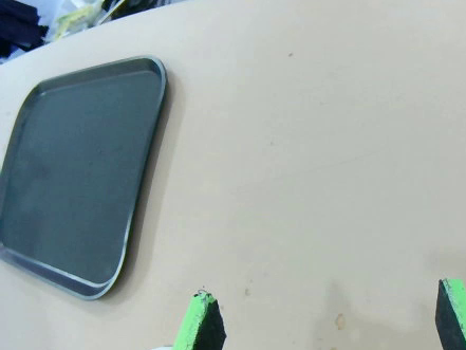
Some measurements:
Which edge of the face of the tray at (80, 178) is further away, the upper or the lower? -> Upper.
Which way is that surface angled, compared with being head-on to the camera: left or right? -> Left.
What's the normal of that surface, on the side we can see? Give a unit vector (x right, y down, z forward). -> [-0.50, -0.28, -0.82]
